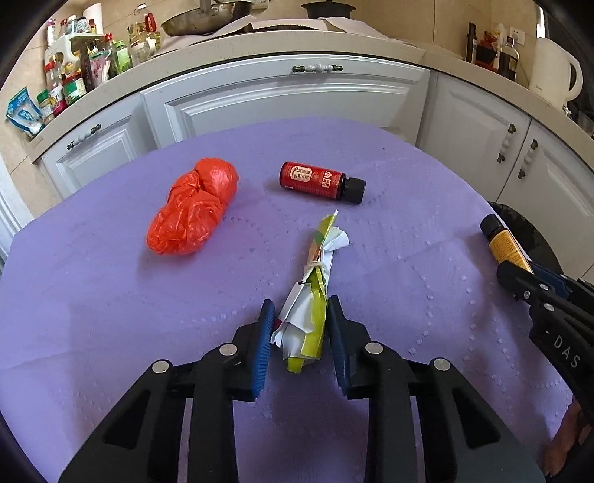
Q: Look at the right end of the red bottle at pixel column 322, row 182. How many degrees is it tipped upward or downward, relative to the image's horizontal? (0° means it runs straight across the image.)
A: down by 15°
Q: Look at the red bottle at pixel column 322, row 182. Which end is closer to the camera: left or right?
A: right
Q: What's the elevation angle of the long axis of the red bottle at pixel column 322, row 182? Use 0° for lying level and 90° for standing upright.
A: 5°
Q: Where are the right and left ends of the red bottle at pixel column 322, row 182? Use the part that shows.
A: column 363, row 194 and column 280, row 172
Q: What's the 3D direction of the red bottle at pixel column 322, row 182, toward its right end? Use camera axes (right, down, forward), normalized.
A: x=0.94, y=0.30, z=-0.18
